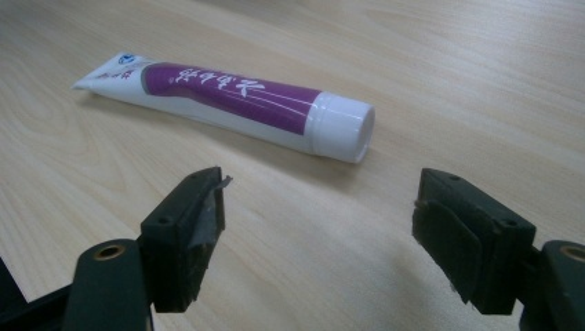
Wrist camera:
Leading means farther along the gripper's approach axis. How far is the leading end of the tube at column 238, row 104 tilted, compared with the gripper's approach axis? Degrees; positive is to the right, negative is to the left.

-62

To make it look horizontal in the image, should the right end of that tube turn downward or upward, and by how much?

turn it 14 degrees up

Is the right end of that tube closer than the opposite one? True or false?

true

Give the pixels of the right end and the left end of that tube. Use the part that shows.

column 370, row 138 and column 76, row 64

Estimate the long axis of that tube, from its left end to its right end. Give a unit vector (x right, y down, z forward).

x=0.87, y=0.28, z=-0.40

